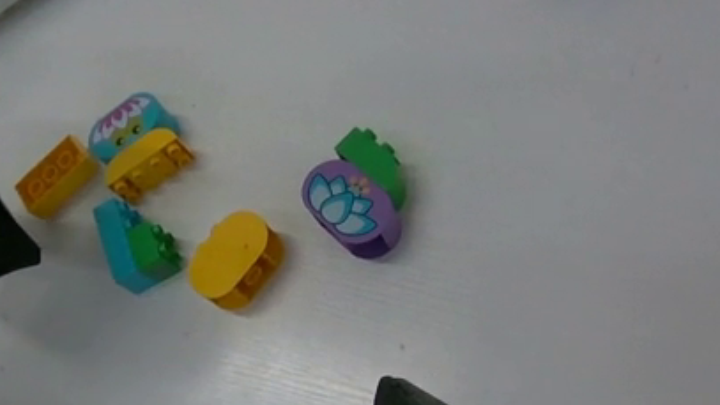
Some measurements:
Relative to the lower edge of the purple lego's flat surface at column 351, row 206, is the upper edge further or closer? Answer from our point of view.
Further.
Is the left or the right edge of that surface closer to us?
Right.
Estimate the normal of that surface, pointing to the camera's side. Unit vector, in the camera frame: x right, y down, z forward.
x=-0.26, y=-0.36, z=-0.90
